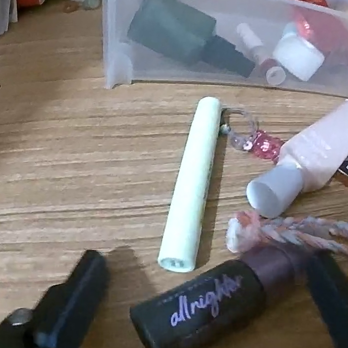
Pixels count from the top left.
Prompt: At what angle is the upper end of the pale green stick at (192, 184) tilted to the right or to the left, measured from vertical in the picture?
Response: 12° right

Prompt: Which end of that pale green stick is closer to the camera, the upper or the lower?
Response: lower

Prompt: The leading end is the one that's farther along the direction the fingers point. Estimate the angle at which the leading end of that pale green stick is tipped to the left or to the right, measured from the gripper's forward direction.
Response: 10° right

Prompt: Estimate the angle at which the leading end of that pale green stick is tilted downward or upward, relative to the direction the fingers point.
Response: 35° up

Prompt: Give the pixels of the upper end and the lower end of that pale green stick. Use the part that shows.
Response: (211, 96) and (174, 272)

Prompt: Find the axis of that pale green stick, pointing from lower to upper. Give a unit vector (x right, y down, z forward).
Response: [0.20, -0.76, 0.62]

